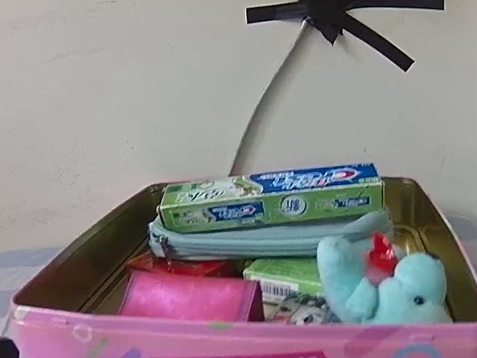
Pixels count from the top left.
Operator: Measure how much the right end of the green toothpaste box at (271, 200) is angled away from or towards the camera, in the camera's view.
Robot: Towards the camera by 3 degrees
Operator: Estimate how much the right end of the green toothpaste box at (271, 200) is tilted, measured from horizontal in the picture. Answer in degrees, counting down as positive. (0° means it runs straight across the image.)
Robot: -6
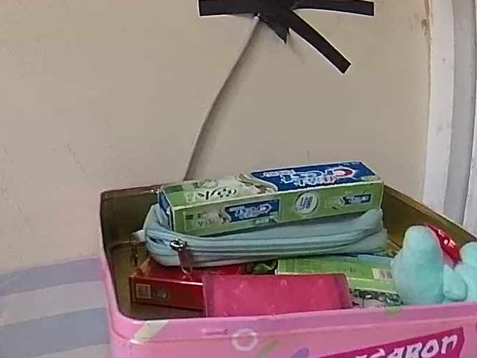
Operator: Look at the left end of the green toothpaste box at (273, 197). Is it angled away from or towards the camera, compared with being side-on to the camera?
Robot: Towards the camera
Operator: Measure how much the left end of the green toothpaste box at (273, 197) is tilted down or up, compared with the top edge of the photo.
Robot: Down by 8 degrees
